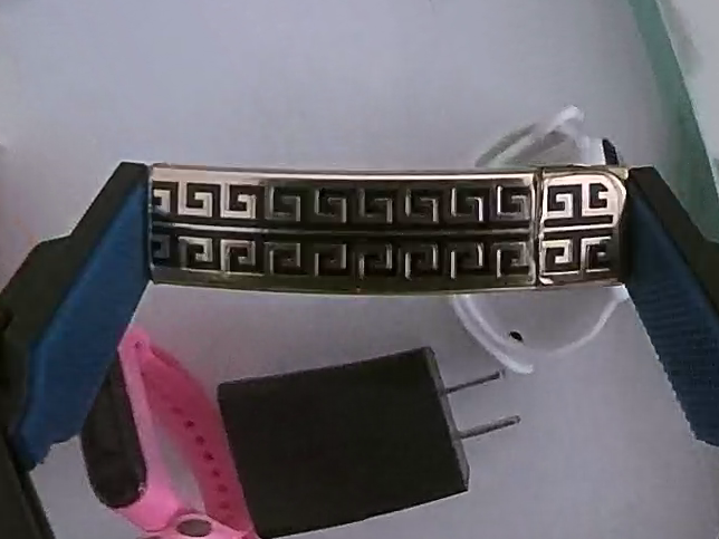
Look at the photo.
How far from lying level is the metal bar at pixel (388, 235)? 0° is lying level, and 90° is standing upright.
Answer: 11°
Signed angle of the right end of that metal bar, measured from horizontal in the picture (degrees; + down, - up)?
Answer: 0
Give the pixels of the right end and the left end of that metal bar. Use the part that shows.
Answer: (629, 225) and (147, 224)
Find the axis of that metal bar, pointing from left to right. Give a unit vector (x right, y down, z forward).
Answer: x=1.00, y=0.01, z=-0.03
